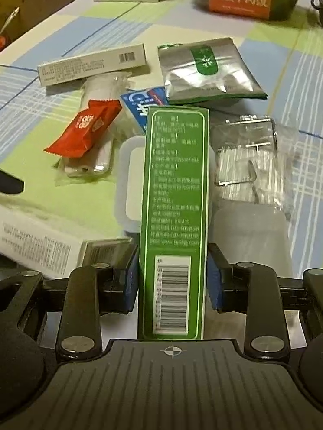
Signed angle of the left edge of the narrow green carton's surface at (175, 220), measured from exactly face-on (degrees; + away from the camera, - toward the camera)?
0
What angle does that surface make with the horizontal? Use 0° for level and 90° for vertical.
24 deg.
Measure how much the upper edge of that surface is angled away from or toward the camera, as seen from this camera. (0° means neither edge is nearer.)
9 deg away.
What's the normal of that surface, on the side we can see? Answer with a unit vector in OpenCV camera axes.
[-0.04, -0.17, -0.99]
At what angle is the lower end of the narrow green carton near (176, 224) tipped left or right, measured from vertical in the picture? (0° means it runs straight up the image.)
2 deg left.
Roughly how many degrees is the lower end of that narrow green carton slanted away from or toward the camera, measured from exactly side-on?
9 deg toward.
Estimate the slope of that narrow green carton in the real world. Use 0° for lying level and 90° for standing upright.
24 deg.
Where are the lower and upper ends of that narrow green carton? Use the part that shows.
(172, 341) and (179, 106)
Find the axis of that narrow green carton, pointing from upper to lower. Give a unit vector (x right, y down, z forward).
[-0.04, 0.99, -0.16]
